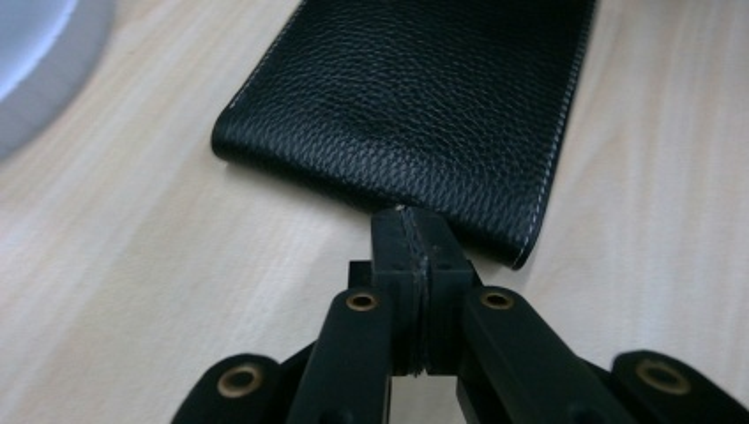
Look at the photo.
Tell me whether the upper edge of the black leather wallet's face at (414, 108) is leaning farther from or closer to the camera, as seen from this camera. Farther.
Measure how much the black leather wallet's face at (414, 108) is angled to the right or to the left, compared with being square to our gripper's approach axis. 1° left.
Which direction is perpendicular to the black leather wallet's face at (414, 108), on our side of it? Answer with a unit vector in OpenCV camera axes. (-0.01, -0.37, -0.93)
